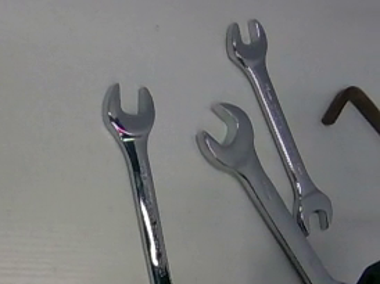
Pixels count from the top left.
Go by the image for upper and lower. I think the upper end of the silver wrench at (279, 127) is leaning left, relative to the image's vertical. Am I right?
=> Yep
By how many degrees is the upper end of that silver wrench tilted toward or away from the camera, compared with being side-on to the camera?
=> Toward by 10 degrees
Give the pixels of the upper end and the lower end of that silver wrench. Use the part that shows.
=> (237, 21) and (321, 230)
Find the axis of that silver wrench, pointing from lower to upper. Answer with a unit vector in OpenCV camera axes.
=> (-0.43, -0.89, -0.13)
